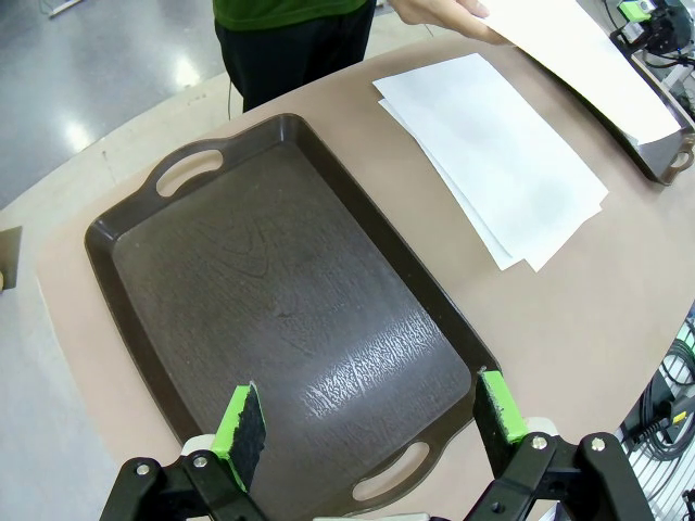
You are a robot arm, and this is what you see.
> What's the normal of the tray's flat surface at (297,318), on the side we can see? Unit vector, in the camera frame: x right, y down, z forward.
x=0.09, y=-0.35, z=-0.93
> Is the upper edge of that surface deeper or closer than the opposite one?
Deeper.
